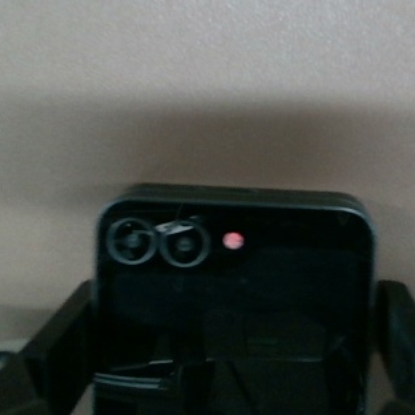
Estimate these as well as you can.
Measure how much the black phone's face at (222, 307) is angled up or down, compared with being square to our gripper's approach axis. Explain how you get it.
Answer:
Normal (right, down, forward): [-0.13, 0.24, -0.96]
Fingers: [0.13, -0.28, 0.95]
Result: Up by 3 degrees.
